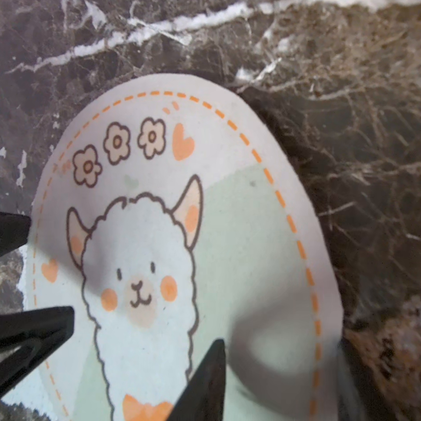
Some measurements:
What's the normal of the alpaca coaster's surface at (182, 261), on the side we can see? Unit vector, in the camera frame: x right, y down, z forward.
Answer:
(-0.60, 0.11, -0.79)
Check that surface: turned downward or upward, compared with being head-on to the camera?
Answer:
downward
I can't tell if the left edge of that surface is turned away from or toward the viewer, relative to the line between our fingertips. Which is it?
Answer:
away from the viewer
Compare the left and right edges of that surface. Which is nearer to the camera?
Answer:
the right edge
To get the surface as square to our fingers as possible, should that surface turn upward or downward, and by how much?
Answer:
turn it downward by 29 degrees
